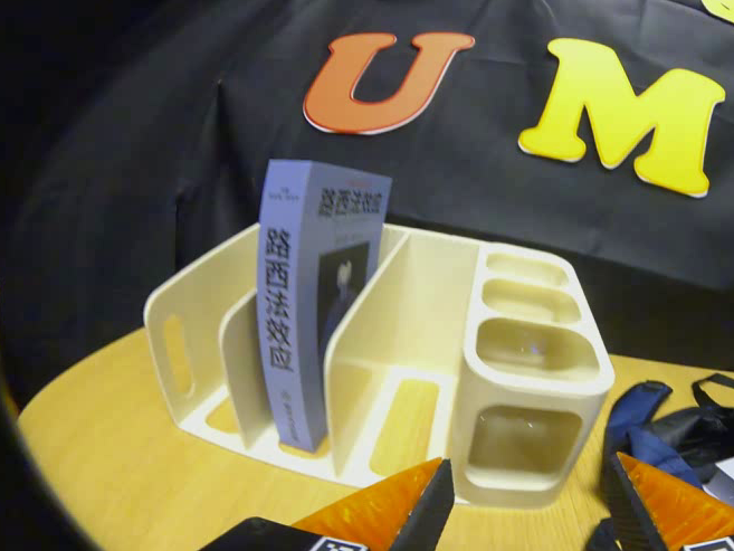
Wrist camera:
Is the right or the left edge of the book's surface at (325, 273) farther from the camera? Right
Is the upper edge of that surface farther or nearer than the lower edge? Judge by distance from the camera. Nearer
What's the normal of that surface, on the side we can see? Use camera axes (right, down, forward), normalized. x=0.93, y=0.15, z=-0.33
